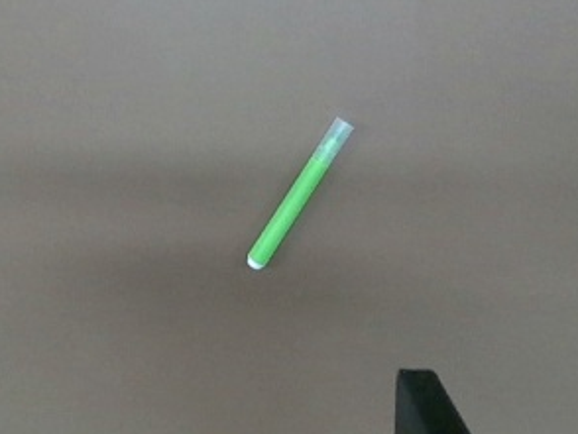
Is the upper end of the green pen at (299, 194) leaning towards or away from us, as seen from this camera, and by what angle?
7° towards.
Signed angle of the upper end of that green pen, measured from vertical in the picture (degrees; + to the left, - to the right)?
-33
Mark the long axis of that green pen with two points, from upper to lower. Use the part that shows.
(345, 121) and (252, 267)
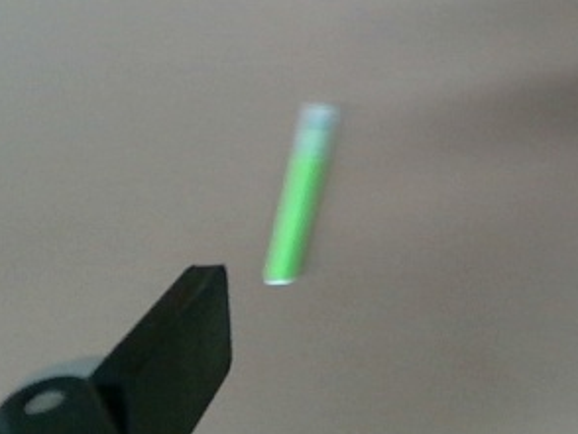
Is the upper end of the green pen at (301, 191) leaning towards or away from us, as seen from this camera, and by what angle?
26° towards.
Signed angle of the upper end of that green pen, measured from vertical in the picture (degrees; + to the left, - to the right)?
-13
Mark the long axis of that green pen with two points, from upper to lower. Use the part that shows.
(321, 103) and (279, 285)
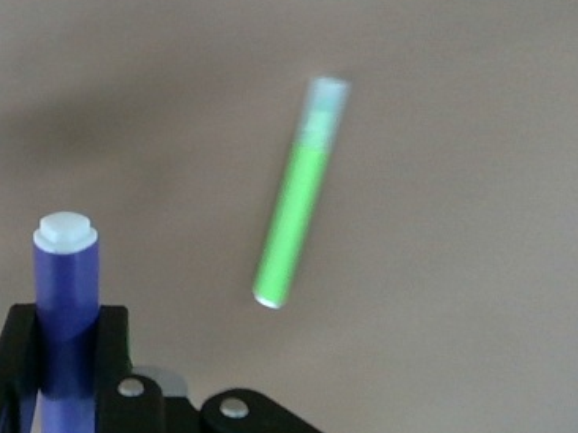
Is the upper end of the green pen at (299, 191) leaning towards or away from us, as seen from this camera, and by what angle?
22° towards.
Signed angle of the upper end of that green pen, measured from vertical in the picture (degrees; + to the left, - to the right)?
-16
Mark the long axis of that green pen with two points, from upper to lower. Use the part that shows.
(331, 77) and (266, 305)
